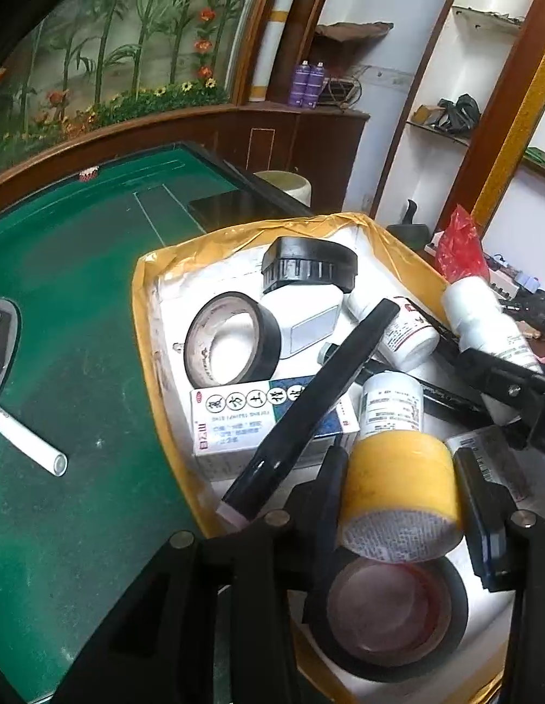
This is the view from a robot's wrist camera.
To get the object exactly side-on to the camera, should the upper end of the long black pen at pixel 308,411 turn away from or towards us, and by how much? turn it towards us by 34 degrees
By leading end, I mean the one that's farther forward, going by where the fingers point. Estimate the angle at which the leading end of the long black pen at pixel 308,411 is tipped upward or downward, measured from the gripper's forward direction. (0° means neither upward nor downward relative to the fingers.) up by 27 degrees
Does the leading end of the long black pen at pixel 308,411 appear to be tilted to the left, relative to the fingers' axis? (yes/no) no
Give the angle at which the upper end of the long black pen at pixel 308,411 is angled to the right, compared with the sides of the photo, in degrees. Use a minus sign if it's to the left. 36
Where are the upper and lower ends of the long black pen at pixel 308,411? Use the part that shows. 393,302 and 230,523
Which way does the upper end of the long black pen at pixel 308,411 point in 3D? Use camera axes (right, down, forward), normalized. x=0.60, y=-0.60, z=0.53
